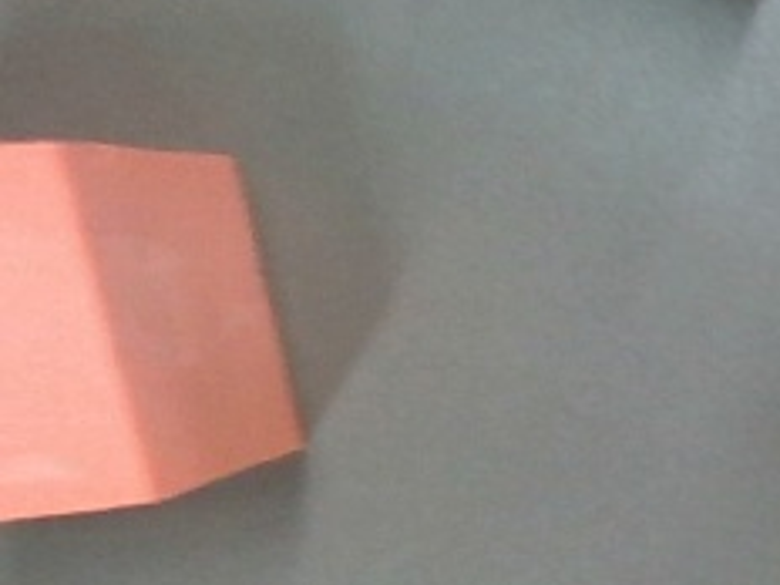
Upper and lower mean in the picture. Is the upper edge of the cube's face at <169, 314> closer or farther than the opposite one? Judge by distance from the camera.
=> farther
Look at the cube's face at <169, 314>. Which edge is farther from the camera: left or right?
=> right
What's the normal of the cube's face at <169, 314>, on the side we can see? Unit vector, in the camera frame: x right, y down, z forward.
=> x=0.91, y=-0.17, z=-0.37
